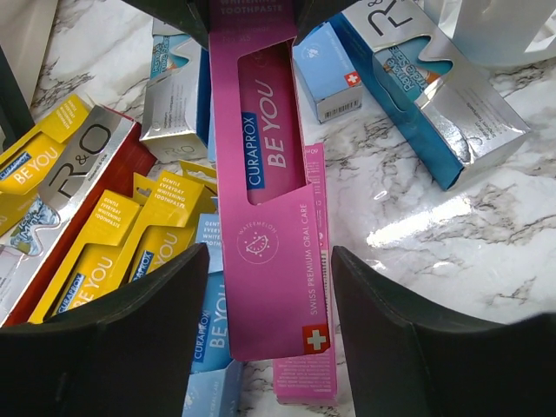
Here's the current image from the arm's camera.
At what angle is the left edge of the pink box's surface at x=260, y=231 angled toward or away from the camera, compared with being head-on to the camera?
3 deg away.
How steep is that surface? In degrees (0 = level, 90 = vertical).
14 deg.
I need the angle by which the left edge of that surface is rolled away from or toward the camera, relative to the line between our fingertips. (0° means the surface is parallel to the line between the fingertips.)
1 deg toward.
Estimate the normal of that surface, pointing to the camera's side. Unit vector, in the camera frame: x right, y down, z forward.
(0.00, -0.16, -0.99)
